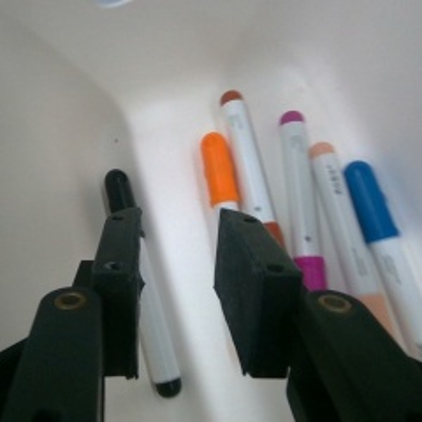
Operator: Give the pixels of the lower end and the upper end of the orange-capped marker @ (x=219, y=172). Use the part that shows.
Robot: (x=227, y=211) and (x=210, y=132)
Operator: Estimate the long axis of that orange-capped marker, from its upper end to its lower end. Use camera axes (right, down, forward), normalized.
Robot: x=0.18, y=0.95, z=-0.27
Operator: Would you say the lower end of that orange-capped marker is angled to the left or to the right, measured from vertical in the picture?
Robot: To the right
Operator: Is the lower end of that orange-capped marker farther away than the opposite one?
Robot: No
